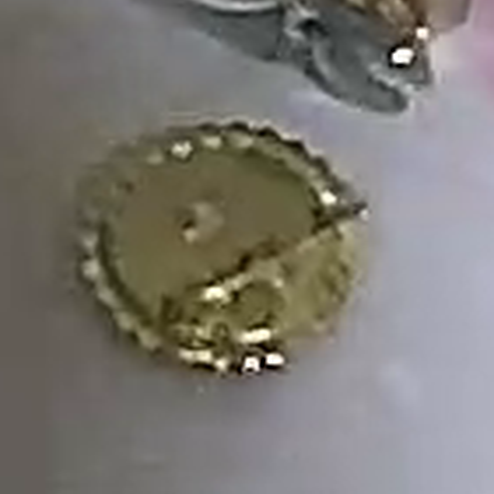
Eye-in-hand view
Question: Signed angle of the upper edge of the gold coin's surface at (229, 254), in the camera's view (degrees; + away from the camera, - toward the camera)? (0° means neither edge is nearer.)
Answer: 27

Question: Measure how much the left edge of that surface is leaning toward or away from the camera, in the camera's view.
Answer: away by 4 degrees

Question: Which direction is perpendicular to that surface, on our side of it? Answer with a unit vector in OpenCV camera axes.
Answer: [-0.06, -0.46, -0.88]

